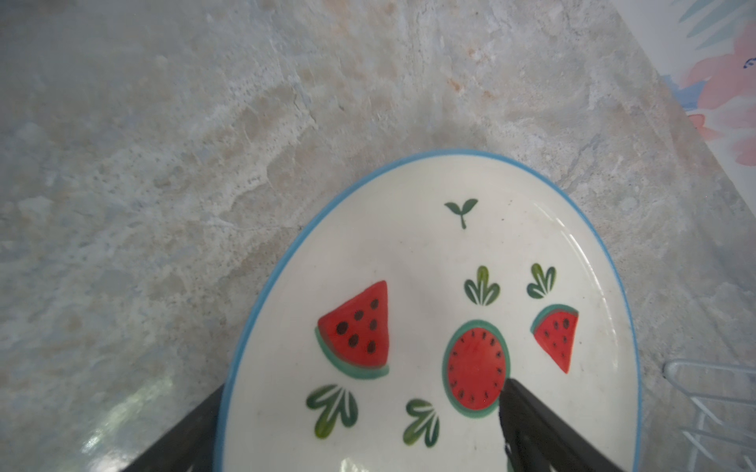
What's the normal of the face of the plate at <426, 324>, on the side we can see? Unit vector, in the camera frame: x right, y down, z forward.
[0.37, -0.09, -0.93]
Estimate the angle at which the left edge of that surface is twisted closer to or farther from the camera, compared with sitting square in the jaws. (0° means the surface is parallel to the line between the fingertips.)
20° closer
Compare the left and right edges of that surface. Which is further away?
right
